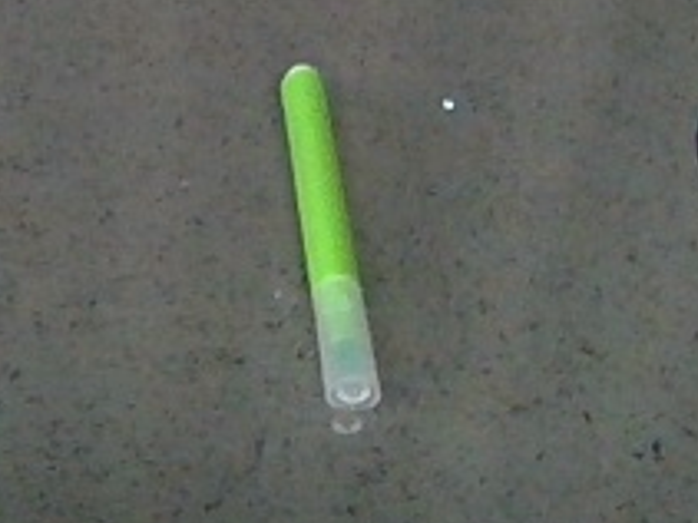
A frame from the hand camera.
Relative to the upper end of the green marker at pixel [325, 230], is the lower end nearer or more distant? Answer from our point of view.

nearer

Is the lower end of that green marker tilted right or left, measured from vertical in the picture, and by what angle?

9° right

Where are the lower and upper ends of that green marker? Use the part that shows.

[353, 409] and [298, 65]

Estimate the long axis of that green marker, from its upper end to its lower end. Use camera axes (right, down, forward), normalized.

x=0.11, y=0.76, z=-0.64

